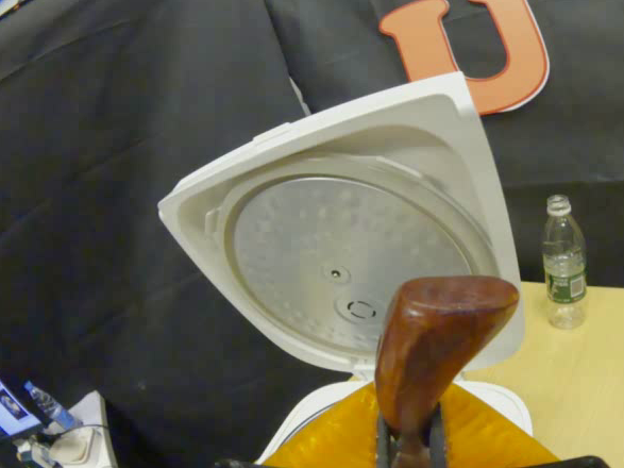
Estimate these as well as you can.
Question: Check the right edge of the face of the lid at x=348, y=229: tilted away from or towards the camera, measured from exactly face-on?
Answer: Towards.

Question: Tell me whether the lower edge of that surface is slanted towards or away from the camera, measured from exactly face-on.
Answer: Away.

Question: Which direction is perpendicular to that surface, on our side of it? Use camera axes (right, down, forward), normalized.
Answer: x=-0.41, y=0.52, z=-0.74

